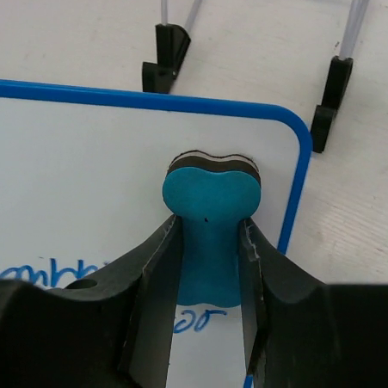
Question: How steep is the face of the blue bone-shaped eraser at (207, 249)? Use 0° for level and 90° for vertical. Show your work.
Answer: Normal (right, down, forward): x=-0.13, y=0.39, z=-0.91
Up: x=-0.37, y=-0.20, z=-0.91
Result: 37 degrees

